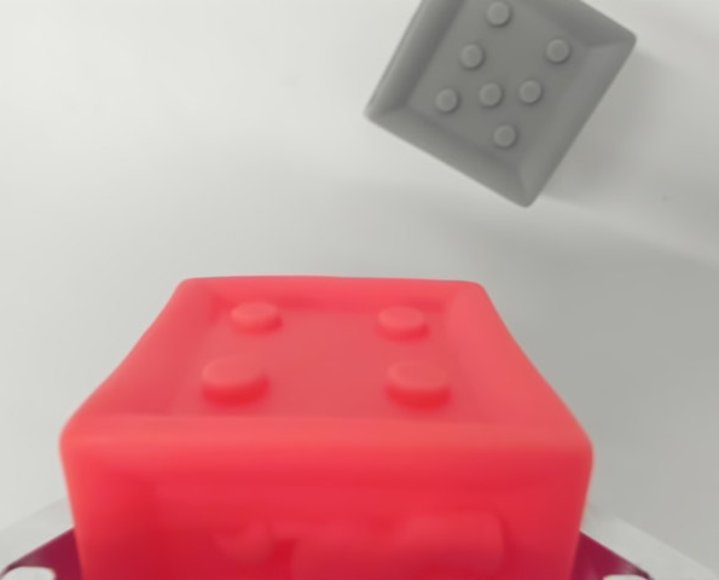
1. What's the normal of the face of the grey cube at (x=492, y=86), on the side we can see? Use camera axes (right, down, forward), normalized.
[0.01, 0.28, -0.96]
